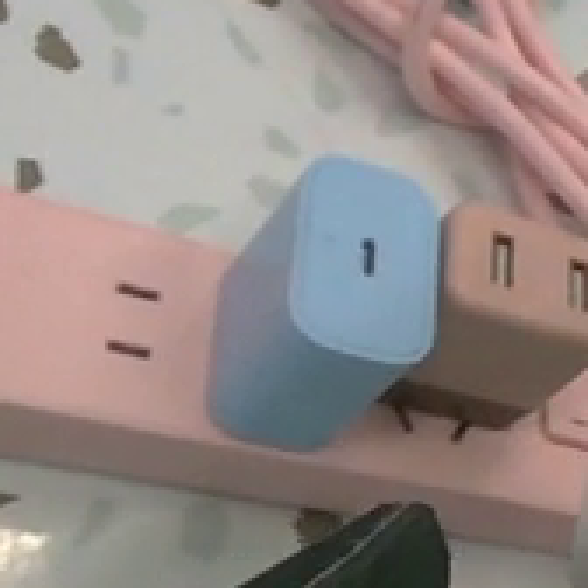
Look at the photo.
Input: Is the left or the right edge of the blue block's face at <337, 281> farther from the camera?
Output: Right.
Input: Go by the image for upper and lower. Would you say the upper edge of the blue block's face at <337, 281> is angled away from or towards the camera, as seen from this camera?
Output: Away.
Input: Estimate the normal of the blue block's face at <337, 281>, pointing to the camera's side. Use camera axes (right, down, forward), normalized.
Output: [0.39, -0.45, -0.80]
